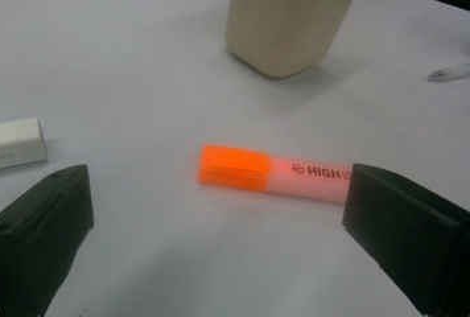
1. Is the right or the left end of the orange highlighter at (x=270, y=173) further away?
the right end
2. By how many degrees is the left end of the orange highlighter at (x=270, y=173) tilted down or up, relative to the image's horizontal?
9 degrees up
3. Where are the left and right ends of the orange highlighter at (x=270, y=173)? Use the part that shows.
(x=201, y=163) and (x=348, y=185)
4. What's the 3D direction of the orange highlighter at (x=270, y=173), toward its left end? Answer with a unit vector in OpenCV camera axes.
[-0.98, -0.15, -0.15]
